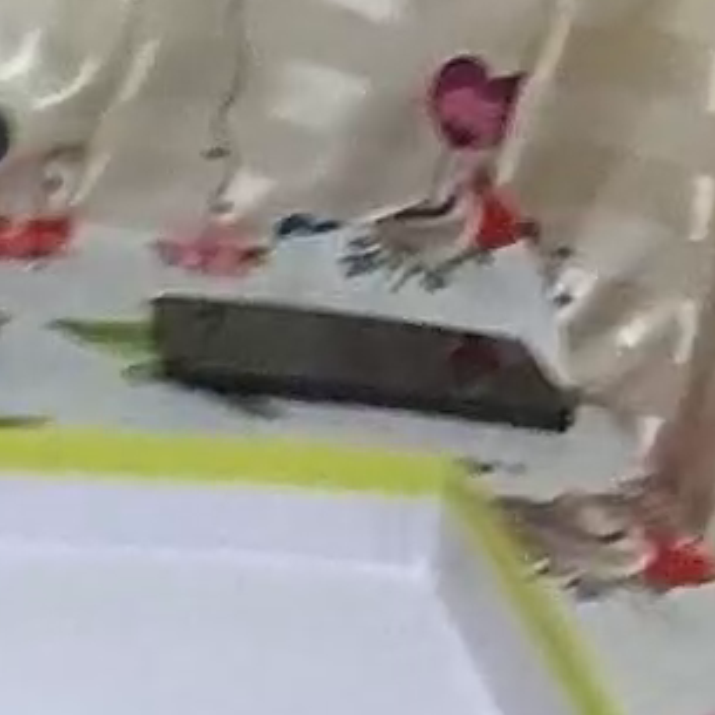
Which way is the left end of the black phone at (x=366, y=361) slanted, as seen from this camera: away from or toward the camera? toward the camera
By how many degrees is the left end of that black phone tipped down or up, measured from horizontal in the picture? up by 8°
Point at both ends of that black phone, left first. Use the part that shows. (x=152, y=337) and (x=577, y=394)
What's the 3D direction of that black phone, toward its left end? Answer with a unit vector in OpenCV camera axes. x=-0.98, y=-0.09, z=-0.18
